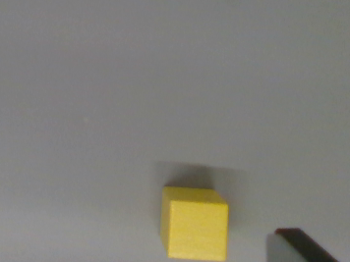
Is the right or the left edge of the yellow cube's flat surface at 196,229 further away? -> the right edge
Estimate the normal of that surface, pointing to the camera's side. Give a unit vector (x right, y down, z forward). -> (0.18, 0.03, -0.98)
